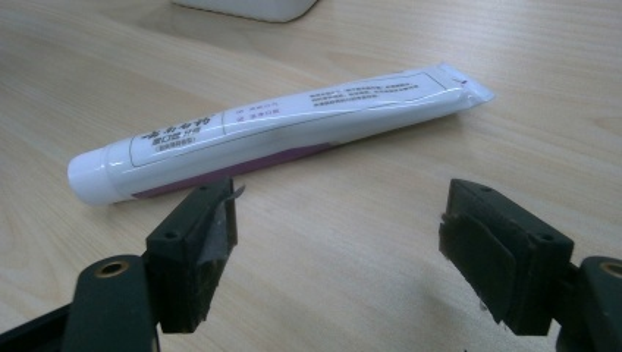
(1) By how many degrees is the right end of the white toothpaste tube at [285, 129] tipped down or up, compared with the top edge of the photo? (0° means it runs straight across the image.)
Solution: up by 15°
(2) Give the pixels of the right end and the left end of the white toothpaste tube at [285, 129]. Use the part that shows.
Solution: [490, 75] and [71, 187]
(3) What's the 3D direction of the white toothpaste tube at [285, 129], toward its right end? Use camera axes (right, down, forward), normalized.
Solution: [0.96, -0.26, 0.03]
